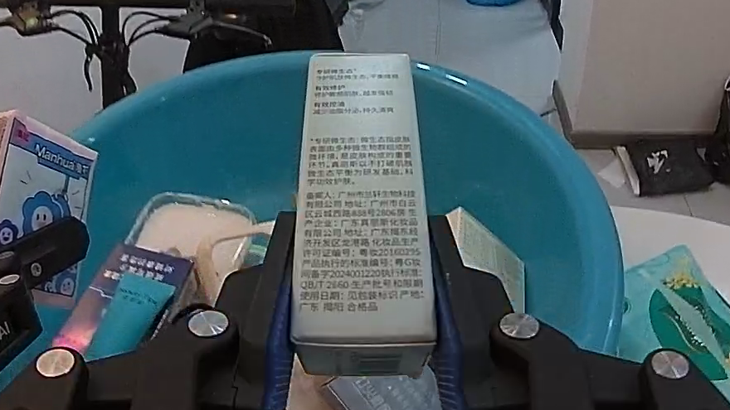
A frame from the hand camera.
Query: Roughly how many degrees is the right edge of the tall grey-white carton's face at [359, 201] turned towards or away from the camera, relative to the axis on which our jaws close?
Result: towards the camera by 2 degrees
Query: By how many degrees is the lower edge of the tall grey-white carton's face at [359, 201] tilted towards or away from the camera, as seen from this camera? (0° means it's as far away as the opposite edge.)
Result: towards the camera by 32 degrees
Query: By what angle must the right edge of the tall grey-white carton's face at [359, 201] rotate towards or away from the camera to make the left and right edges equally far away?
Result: turn it away from the camera by 2 degrees
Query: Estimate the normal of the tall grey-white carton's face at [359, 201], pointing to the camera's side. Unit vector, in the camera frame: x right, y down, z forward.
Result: [-0.02, -0.53, -0.85]
